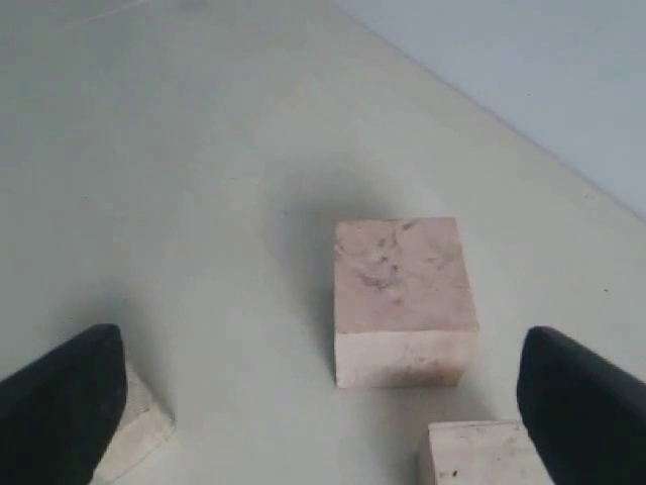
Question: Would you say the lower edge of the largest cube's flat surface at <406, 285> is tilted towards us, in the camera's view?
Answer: Yes

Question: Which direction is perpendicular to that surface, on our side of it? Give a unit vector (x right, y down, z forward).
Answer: x=-0.06, y=-0.56, z=-0.82

